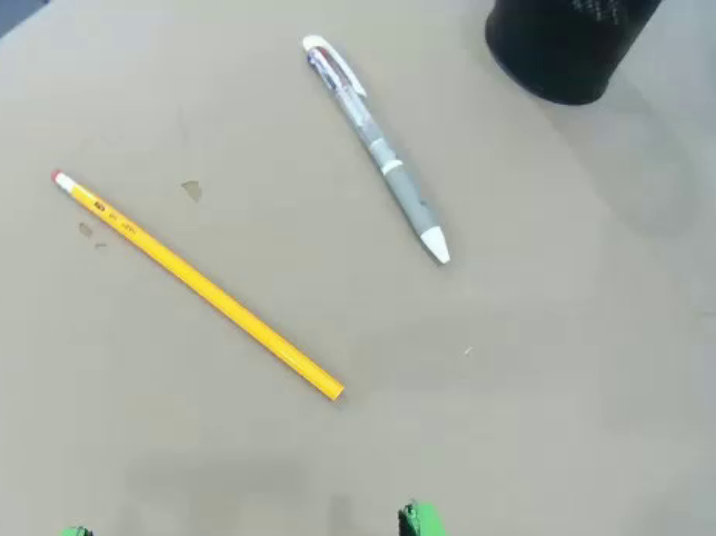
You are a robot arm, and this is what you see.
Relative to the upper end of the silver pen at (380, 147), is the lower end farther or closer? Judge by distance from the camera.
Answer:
closer
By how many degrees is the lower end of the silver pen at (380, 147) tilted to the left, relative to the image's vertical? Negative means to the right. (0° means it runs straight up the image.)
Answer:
-30
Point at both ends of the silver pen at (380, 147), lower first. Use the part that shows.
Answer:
(443, 265) and (308, 35)
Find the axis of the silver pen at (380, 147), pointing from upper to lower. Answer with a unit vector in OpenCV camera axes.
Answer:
[0.41, 0.87, -0.26]
